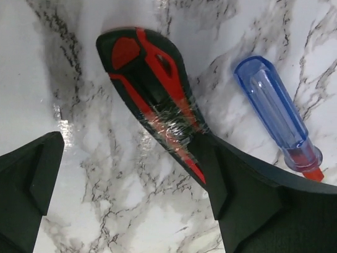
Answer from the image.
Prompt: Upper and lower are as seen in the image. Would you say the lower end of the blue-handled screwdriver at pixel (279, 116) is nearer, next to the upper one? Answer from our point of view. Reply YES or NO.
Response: NO

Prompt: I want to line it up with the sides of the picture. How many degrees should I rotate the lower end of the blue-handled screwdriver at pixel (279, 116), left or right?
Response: Turn it 29° left.

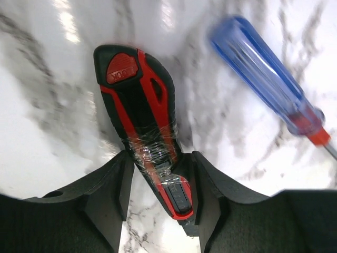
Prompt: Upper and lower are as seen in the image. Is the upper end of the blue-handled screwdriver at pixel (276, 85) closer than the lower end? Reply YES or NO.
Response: YES

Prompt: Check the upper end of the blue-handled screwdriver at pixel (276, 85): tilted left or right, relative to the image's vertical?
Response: Left.

